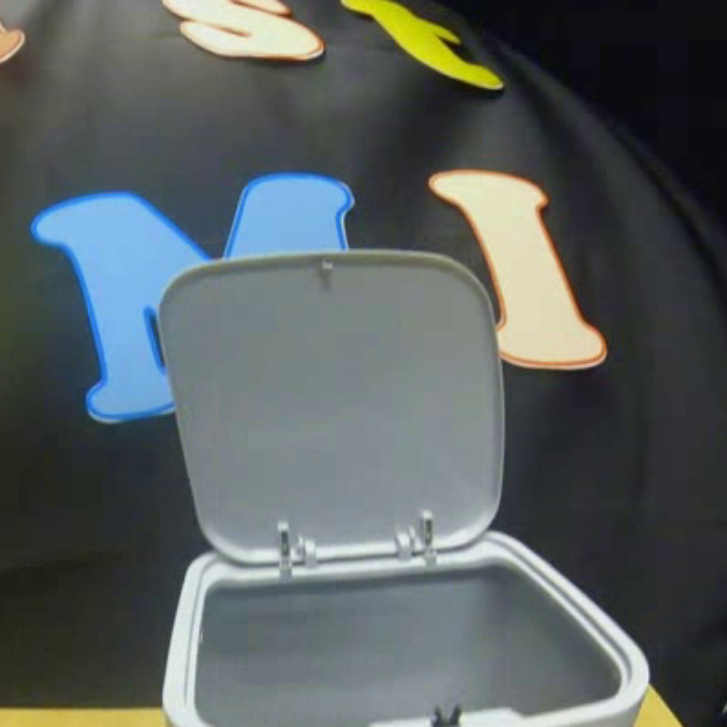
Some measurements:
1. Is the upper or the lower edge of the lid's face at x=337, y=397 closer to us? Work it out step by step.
Normal (right, down, forward): [0.25, 0.09, -0.97]
Result: the upper edge
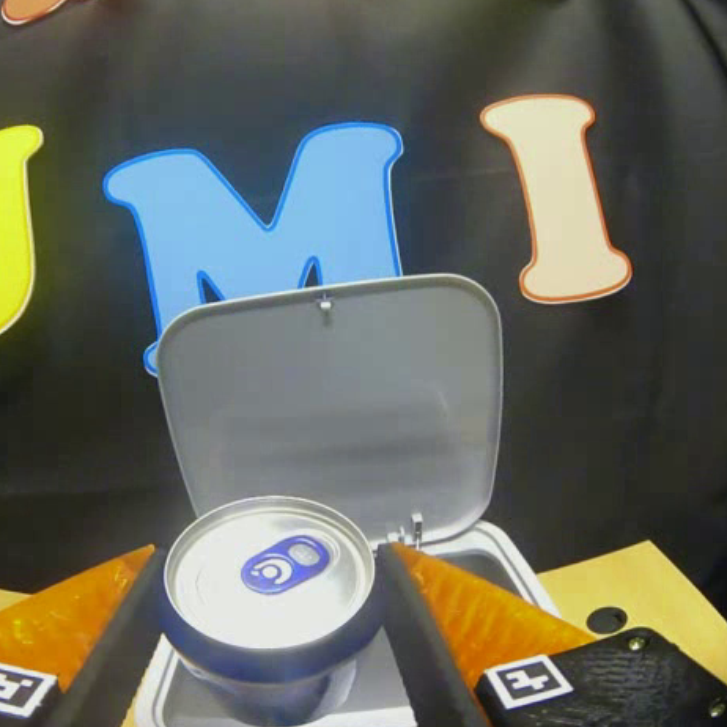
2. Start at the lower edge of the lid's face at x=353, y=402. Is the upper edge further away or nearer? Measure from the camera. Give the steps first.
Normal (right, down, forward): [0.13, 0.33, -0.94]
Result: nearer
